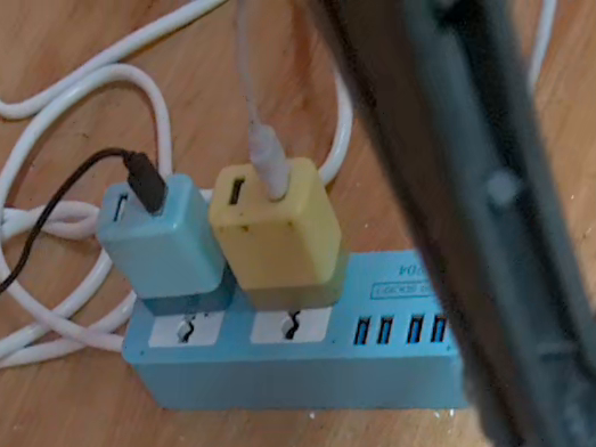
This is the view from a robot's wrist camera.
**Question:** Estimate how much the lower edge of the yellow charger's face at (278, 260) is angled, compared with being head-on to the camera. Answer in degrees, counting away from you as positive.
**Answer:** 45

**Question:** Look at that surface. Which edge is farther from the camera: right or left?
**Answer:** the left edge

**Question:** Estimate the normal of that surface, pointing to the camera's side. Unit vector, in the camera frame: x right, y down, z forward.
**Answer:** x=-0.18, y=0.67, z=-0.72

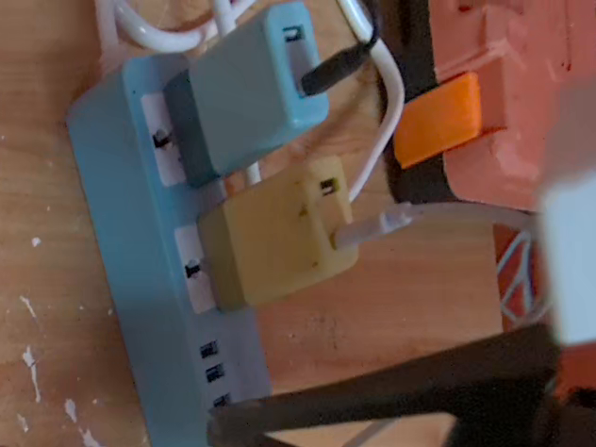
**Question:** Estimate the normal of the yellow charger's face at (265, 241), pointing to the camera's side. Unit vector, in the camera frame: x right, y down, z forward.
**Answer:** x=-0.40, y=0.09, z=-0.91

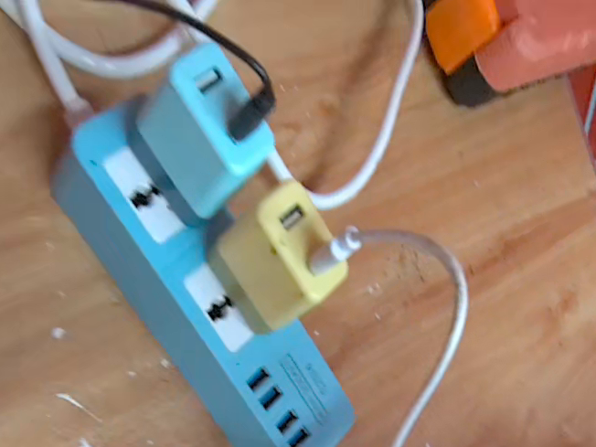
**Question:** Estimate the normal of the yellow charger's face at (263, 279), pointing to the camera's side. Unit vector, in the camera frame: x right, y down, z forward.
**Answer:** x=-0.58, y=0.43, z=-0.69

